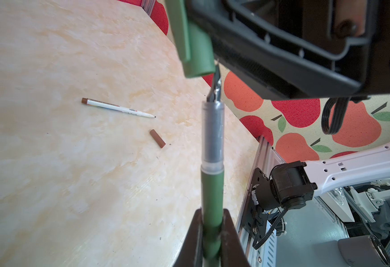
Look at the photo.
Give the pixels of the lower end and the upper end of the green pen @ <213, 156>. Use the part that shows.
<211, 266> and <213, 64>
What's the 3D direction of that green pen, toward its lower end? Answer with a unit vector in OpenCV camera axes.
(0.02, 0.97, 0.26)
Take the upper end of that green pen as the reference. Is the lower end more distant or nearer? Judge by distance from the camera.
More distant.
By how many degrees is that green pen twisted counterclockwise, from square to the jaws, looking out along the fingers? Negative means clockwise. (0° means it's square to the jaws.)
0
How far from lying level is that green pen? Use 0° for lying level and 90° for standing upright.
42 deg.
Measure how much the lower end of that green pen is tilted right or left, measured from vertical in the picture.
0 deg.
